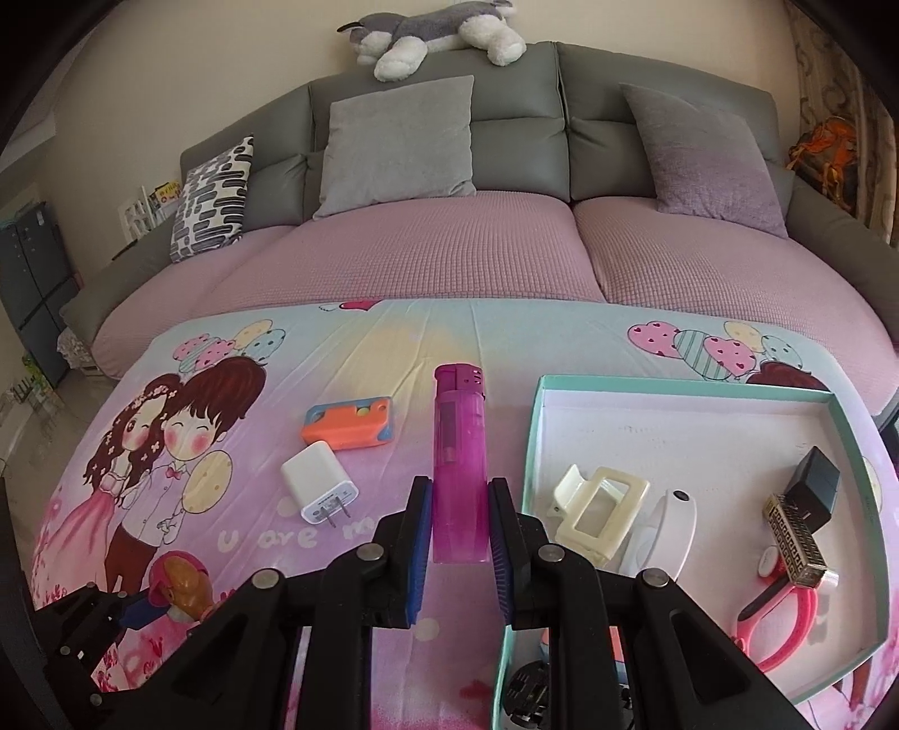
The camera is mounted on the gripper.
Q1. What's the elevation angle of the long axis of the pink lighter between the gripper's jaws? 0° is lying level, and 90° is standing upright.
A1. 13 degrees

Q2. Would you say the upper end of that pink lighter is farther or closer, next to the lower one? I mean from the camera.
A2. Farther

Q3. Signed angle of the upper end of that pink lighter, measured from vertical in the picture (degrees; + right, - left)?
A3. -1

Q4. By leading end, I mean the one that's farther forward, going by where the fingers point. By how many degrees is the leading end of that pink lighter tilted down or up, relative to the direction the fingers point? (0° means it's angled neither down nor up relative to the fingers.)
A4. Up by 45 degrees

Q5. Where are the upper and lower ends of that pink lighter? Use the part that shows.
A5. <458, 364> and <461, 562>

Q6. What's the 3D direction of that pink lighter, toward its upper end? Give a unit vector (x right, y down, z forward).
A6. [0.00, -0.82, 0.57]

